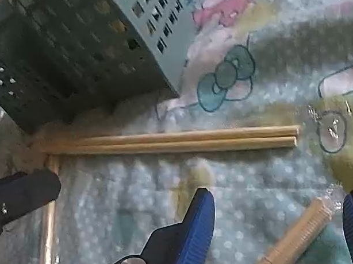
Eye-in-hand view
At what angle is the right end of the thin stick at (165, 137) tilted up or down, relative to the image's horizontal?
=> up by 3 degrees
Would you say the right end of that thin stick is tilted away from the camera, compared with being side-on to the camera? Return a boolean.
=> false
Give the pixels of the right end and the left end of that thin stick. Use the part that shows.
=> (299, 129) and (32, 143)
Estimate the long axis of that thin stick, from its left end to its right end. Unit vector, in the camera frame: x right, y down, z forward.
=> (0.82, -0.05, -0.57)
